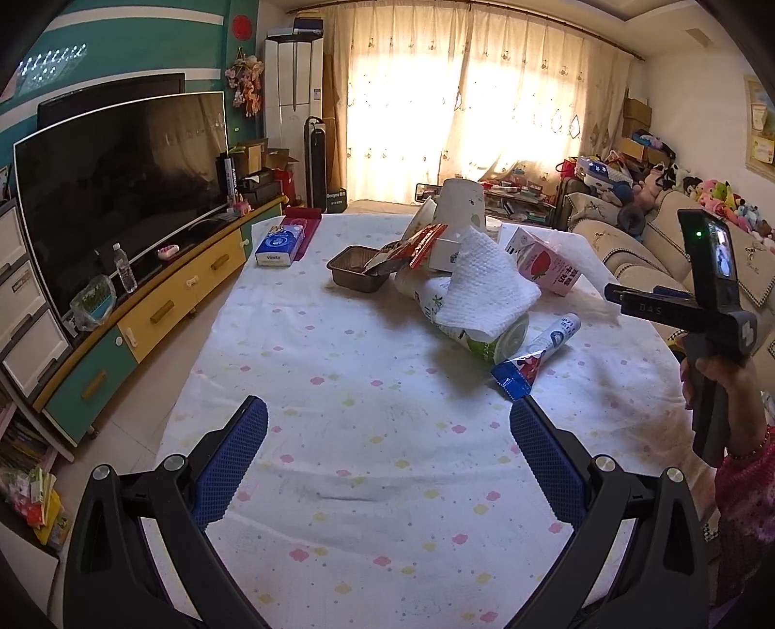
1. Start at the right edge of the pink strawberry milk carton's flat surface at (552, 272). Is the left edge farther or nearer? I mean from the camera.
nearer
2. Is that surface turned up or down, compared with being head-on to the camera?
down
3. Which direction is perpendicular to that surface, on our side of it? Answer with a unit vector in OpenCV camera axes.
[0.25, 0.64, -0.72]
